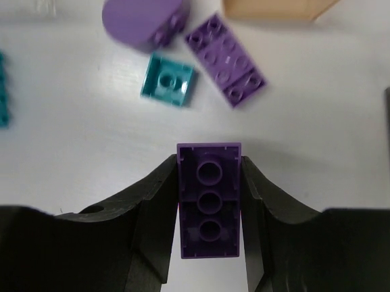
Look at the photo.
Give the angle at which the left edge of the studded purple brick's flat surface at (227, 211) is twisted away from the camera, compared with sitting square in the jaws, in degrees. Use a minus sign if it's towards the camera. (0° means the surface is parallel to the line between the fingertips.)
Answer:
-3
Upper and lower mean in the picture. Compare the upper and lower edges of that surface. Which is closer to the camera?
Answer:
upper
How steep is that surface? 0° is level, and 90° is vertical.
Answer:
5 degrees
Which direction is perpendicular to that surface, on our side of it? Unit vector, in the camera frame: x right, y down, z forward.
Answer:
x=-0.04, y=0.10, z=-0.99
